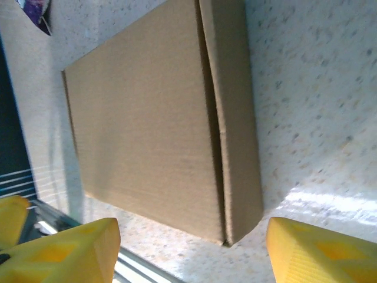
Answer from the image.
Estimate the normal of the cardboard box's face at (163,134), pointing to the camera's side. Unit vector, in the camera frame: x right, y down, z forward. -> (-0.68, 0.18, -0.71)
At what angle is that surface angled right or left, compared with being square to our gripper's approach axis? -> 43° left.
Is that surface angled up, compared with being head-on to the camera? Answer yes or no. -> No.
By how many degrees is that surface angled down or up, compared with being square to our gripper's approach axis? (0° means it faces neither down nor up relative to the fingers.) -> 12° up.
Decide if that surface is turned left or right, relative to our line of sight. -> Left.
